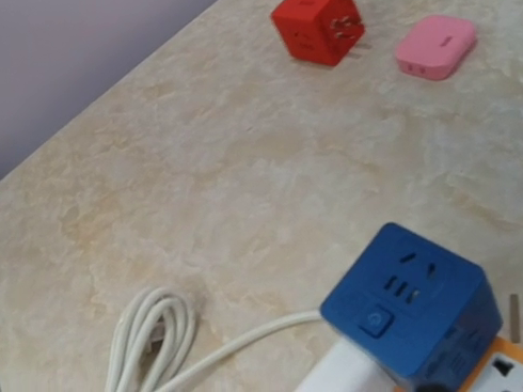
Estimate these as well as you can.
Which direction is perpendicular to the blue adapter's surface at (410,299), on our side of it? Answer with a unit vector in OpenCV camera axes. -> (-0.43, -0.54, -0.72)
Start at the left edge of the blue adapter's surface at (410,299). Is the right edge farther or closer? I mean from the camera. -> Closer
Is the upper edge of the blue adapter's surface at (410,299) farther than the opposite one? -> Yep
